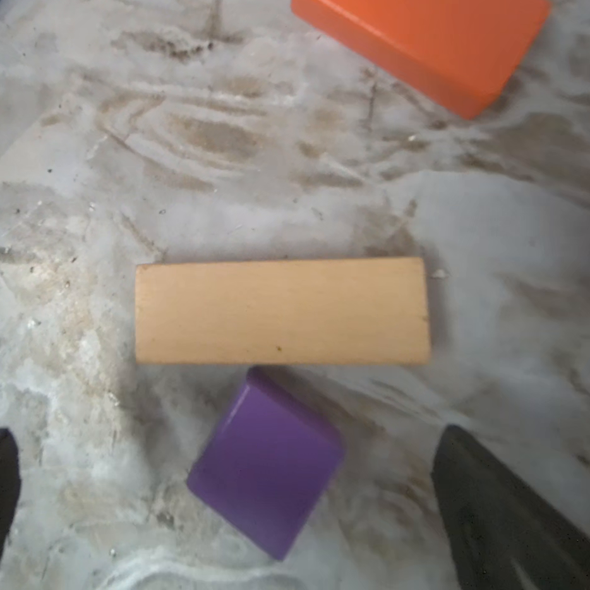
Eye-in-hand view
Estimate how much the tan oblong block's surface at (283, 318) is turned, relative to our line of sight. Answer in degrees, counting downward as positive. 9
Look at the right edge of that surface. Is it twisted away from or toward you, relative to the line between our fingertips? toward
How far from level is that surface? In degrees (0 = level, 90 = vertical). 1 degree
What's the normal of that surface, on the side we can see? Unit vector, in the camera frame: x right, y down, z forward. (0.02, 0.11, -0.99)
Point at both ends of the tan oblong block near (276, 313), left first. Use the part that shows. (134, 314) and (429, 313)
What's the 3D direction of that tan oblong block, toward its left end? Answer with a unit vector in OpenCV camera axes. (-1.00, 0.02, -0.01)
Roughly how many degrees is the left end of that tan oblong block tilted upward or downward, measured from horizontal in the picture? 0 degrees
